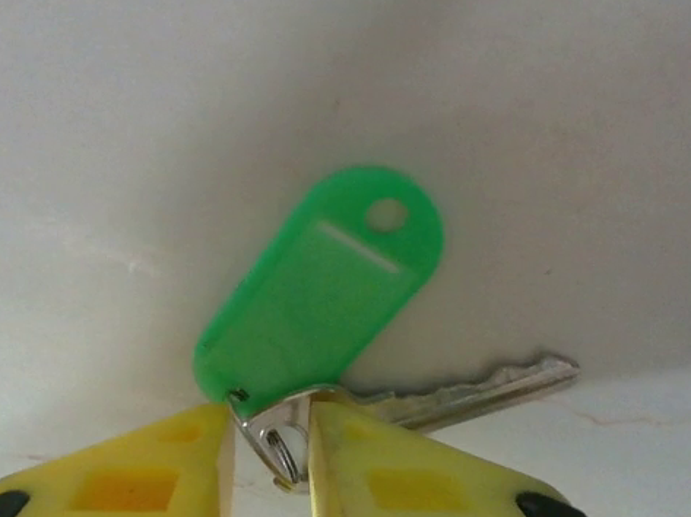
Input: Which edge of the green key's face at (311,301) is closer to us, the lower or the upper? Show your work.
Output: Normal (right, down, forward): (0.03, 0.43, -0.90)
Result: upper
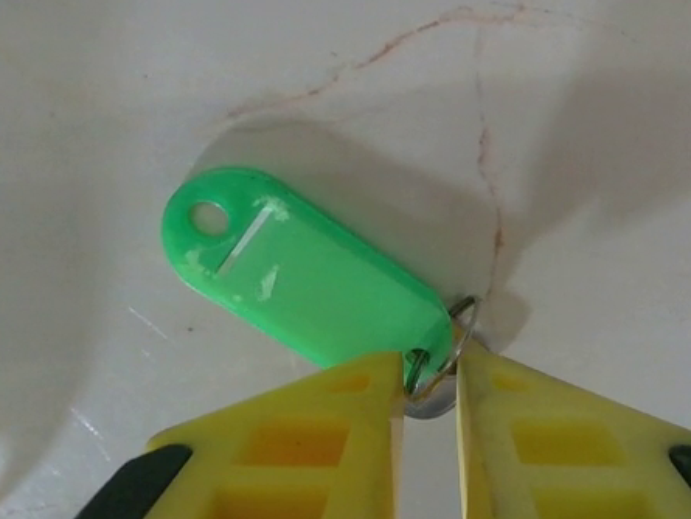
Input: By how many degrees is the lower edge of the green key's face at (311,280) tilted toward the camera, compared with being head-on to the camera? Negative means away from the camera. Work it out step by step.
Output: Normal (right, down, forward): (-0.07, 0.45, -0.89)
Result: -29
